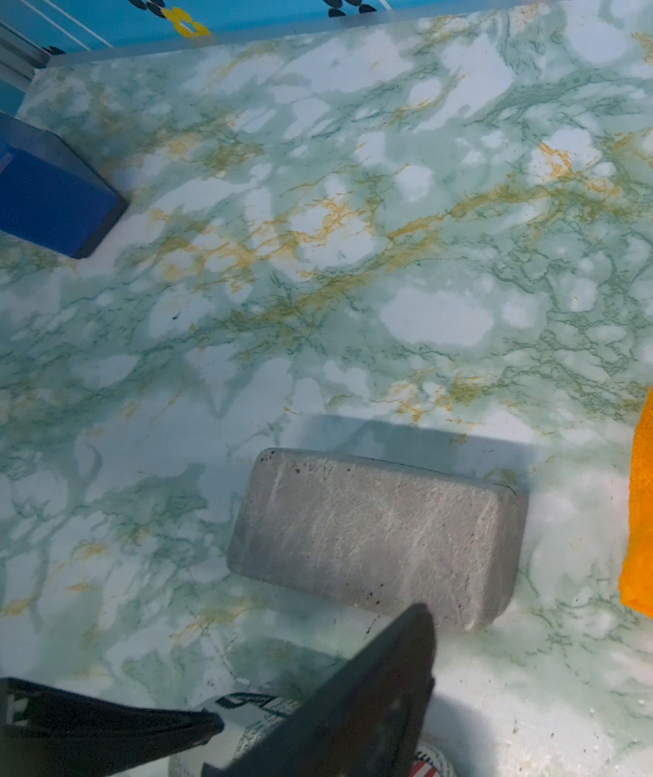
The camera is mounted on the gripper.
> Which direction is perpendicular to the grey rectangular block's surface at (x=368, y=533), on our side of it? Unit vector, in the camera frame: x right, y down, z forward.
(-0.67, -0.25, -0.70)
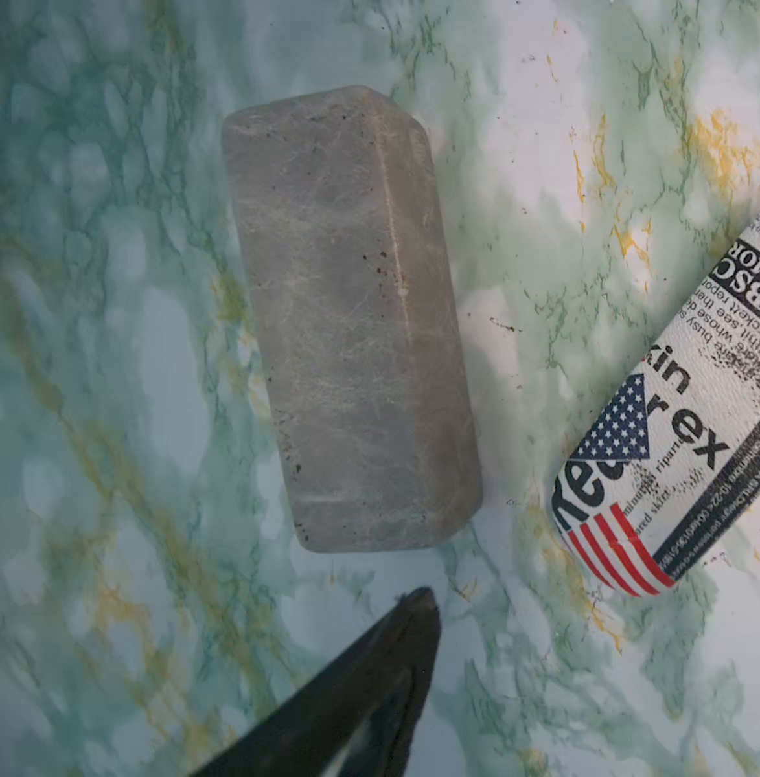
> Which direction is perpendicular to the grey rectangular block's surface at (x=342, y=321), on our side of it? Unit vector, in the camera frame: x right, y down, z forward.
(-0.63, 0.15, -0.76)
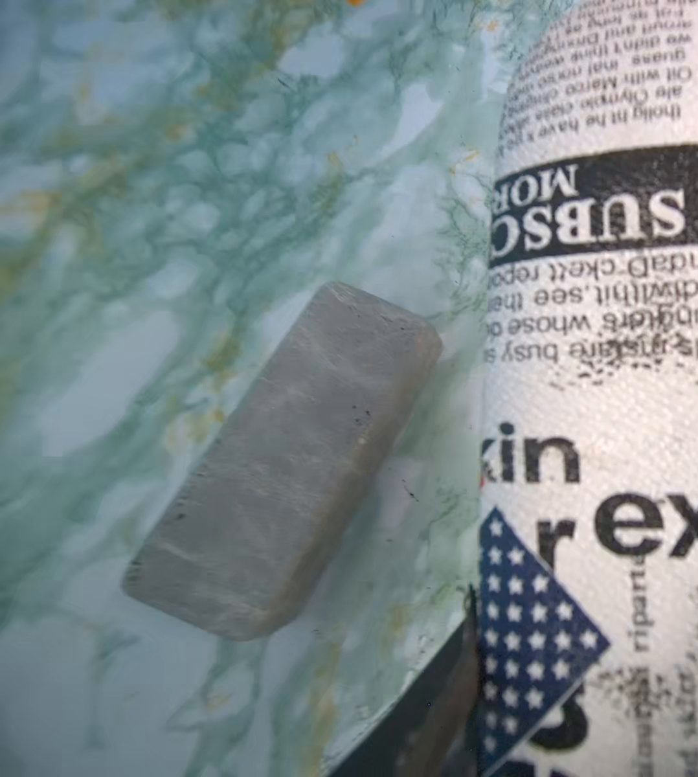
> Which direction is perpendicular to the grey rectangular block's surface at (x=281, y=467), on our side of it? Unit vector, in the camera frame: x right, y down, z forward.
(-0.43, -0.27, -0.86)
